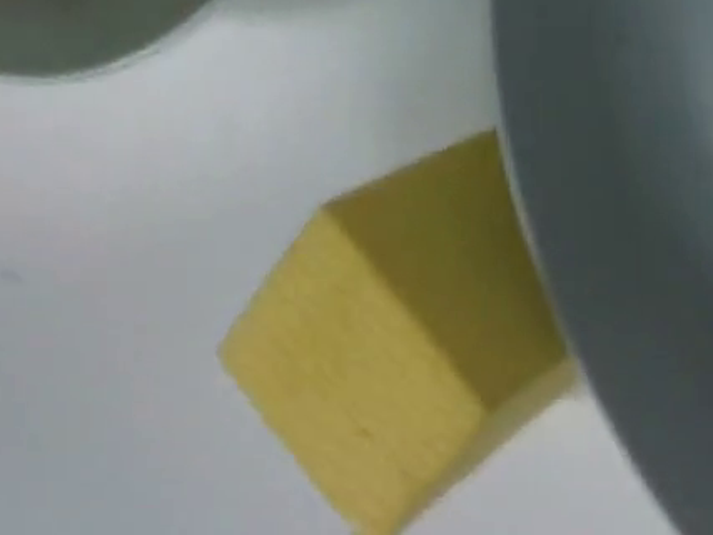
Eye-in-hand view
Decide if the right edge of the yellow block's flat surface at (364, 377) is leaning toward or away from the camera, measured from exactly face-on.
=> Toward.
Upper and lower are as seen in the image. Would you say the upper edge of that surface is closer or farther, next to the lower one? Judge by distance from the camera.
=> Closer.
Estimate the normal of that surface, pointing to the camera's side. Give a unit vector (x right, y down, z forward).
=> (-0.69, 0.34, -0.65)
